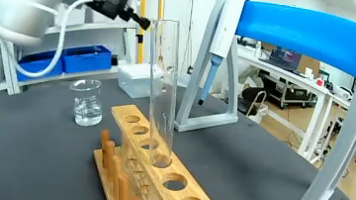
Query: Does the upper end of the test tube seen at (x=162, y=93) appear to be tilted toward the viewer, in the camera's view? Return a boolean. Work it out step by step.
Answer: Ends: upper (x=164, y=20); lower (x=159, y=167)
Axis, lower to upper (right, down, forward): x=0.07, y=-0.93, z=-0.36
Result: True
